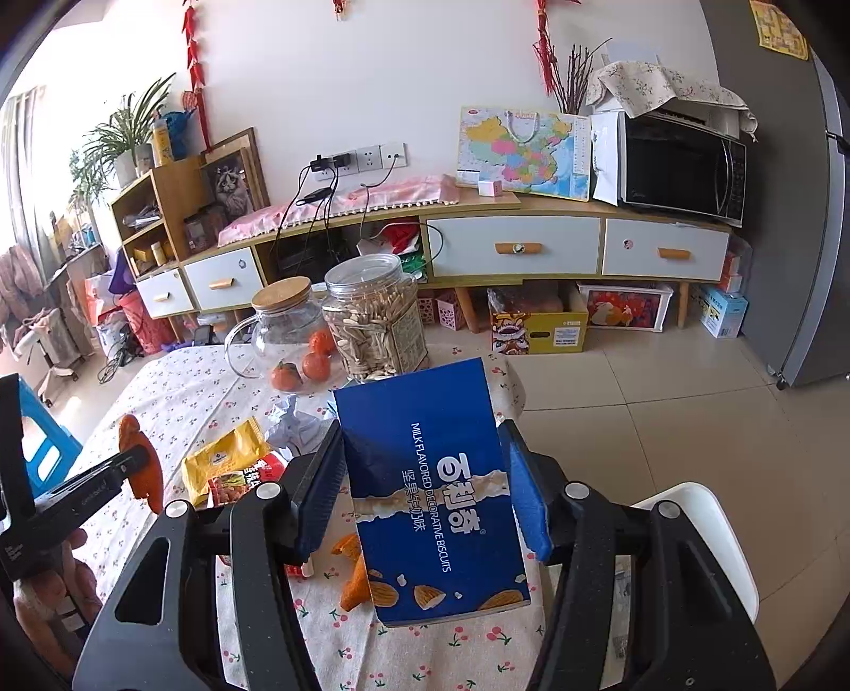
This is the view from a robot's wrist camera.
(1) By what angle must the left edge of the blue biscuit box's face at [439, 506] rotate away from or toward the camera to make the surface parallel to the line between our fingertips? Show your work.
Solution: Normal (right, down, forward): [-0.13, -0.33, -0.94]
Line between the fingertips: [1.00, 0.00, 0.00]
Result: Turn it 8° toward the camera.
